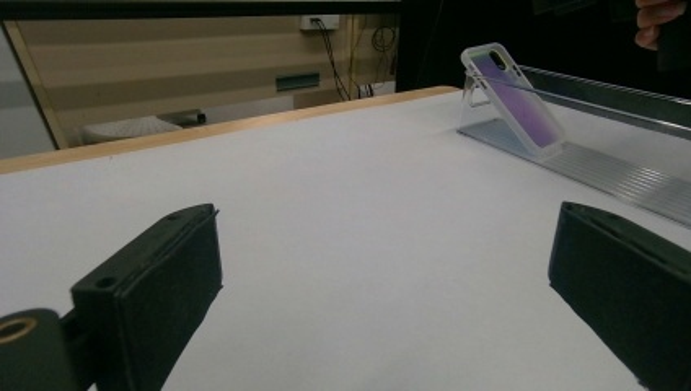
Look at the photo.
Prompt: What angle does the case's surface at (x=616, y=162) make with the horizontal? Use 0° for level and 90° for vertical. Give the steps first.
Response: Normal (right, down, forward): (0.02, -0.84, -0.55)
Up: (0.03, -0.85, -0.53)
Result: 1 degree.

